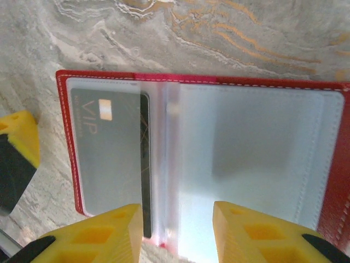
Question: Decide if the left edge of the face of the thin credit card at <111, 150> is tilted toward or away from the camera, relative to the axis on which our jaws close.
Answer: away from the camera

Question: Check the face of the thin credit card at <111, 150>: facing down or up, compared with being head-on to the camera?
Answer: down

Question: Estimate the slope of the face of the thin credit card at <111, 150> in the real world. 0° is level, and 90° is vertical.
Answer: 2°

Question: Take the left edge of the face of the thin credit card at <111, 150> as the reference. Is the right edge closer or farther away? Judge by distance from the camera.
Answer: closer

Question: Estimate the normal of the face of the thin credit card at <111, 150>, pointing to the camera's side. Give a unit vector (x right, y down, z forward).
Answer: x=-0.43, y=0.26, z=-0.86

